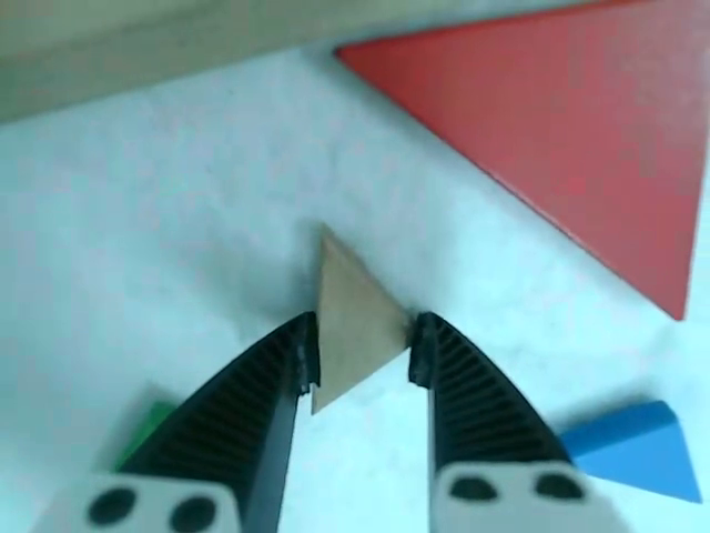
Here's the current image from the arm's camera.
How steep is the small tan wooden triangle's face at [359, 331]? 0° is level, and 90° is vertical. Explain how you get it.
Normal (right, down, forward): x=0.05, y=0.34, z=-0.94
Up: x=-0.04, y=0.39, z=-0.92
Result: 6 degrees.
